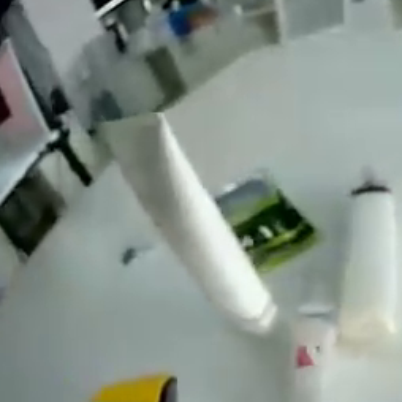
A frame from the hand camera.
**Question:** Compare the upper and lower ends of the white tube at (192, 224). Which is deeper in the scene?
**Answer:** Lower

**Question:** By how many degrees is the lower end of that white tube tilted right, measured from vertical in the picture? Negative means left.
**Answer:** 34

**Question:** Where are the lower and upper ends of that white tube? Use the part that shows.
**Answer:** (268, 329) and (124, 115)

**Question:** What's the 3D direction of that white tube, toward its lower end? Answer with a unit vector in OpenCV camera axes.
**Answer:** x=0.47, y=0.75, z=0.47

